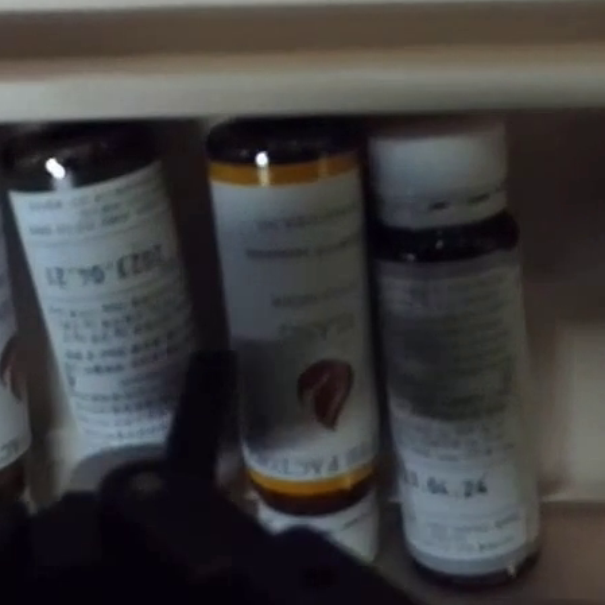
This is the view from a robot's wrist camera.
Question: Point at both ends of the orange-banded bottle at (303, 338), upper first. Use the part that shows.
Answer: (279, 117) and (328, 565)

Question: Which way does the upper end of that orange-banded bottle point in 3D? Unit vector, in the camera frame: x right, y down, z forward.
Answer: (-0.10, -0.92, -0.38)

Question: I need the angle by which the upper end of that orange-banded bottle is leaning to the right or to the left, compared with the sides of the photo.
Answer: left by 6°

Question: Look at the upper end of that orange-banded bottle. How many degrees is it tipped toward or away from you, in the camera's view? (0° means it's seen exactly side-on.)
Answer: toward by 26°

